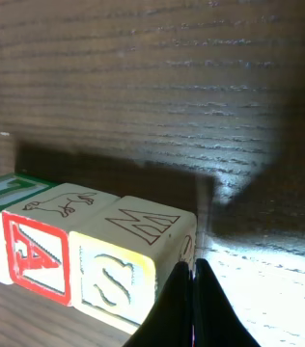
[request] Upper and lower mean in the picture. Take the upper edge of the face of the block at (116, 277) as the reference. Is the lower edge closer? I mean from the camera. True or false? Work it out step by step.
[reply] Normal (right, down, forward): (-0.46, 0.23, -0.86)
Result: false
